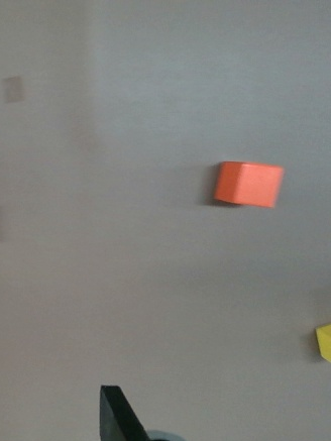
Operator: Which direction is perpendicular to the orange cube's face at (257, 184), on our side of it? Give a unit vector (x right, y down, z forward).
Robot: (0.36, 0.16, -0.92)
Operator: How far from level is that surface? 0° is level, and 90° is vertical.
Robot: 1 deg
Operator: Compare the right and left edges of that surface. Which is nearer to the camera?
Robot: left
